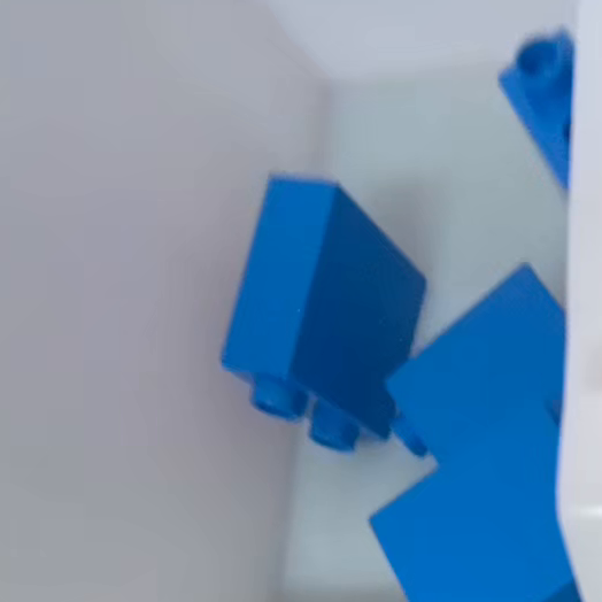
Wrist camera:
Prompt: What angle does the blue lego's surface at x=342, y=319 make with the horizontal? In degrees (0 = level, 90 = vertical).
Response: 87°

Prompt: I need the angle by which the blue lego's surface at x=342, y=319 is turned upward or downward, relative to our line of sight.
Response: down by 1°

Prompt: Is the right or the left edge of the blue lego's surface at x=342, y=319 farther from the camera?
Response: right

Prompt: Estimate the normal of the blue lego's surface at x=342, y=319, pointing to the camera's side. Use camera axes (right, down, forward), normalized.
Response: [0.72, 0.00, -0.69]

